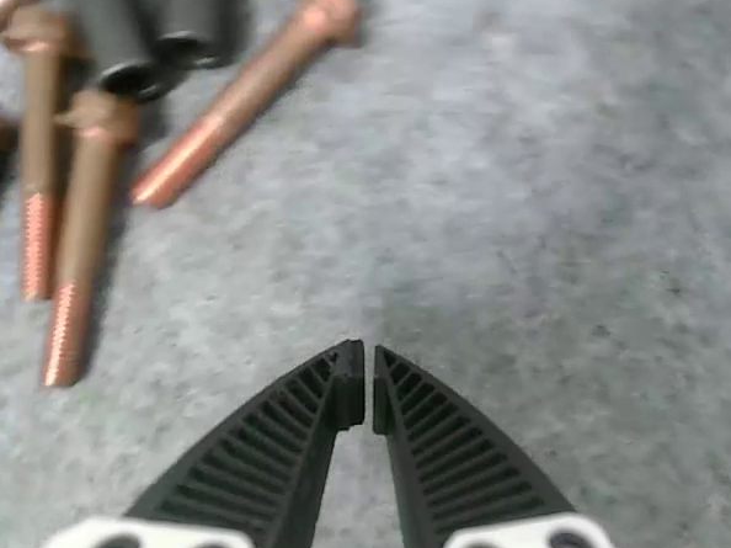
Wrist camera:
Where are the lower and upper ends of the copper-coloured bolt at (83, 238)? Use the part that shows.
(58, 386) and (107, 93)
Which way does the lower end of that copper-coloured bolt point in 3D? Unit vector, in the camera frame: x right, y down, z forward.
[-0.18, 0.98, 0.06]
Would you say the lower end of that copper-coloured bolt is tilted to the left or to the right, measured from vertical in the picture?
Left.
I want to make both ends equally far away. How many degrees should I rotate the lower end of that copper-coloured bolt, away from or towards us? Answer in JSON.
{"turn": "towards", "degrees": 5}
